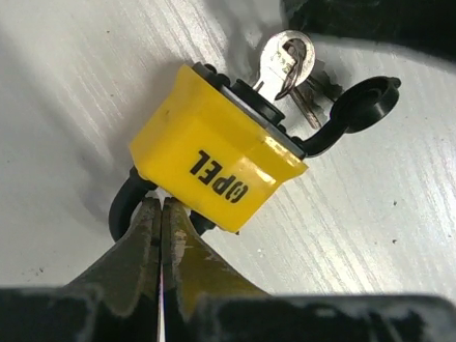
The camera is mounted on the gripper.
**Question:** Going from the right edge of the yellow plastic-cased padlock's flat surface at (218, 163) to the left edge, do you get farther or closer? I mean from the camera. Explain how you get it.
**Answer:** Normal (right, down, forward): (0.22, 0.37, -0.90)
Result: closer

